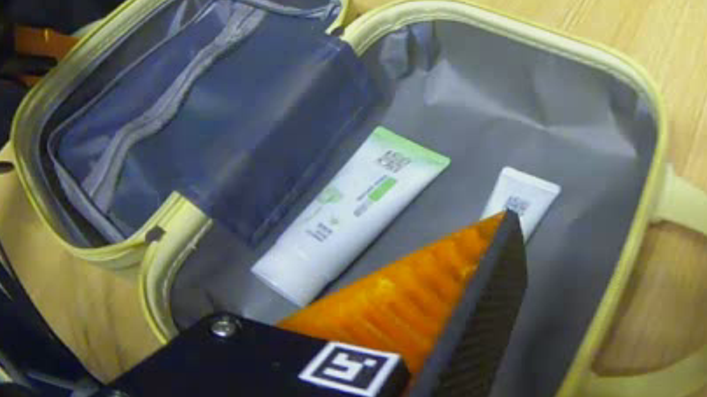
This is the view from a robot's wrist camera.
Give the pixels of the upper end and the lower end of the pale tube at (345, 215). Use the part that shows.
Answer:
(419, 136) and (276, 292)
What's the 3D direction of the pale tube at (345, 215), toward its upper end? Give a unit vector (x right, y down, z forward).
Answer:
x=0.57, y=-0.67, z=0.46
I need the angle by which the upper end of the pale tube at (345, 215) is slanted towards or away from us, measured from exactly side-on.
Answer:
27° away
